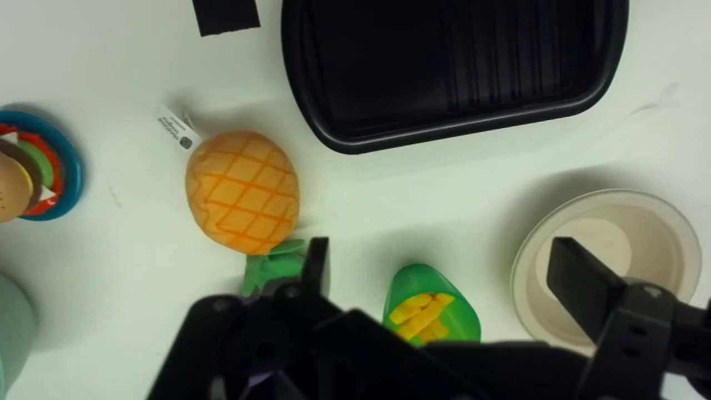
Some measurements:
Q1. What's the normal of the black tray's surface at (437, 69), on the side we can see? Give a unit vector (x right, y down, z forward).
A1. x=-0.01, y=0.28, z=-0.96

